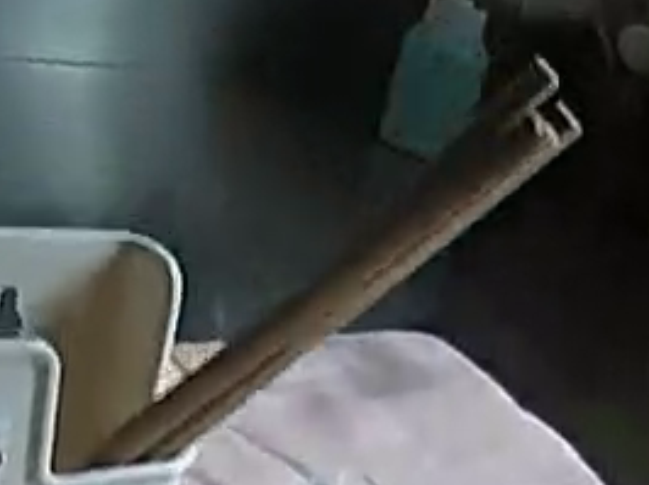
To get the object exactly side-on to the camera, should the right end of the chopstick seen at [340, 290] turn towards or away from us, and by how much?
Turn it away from us by 23 degrees.
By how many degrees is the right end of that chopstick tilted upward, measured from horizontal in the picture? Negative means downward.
39
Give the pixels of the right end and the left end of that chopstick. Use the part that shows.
[574, 98] and [105, 481]
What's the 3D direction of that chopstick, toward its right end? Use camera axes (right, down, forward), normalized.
[0.72, -0.60, -0.36]
